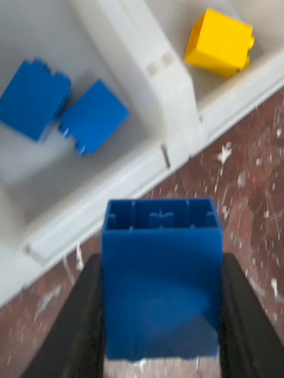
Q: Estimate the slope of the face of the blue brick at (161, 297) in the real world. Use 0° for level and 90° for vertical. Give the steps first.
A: Normal (right, down, forward): (0.00, 0.40, -0.92)
Up: (0.16, 0.08, -0.98)
Result: 21°.
